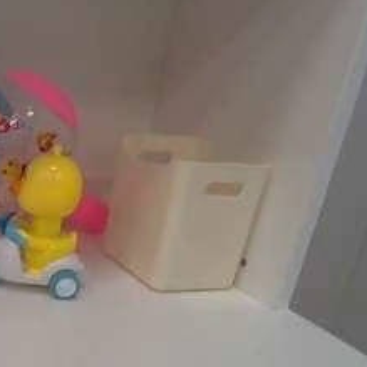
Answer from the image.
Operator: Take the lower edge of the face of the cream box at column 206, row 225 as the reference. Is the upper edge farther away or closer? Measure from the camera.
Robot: closer
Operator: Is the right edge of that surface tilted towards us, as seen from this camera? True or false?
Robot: false
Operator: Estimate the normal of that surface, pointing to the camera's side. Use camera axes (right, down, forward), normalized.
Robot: (0.54, 0.30, -0.79)
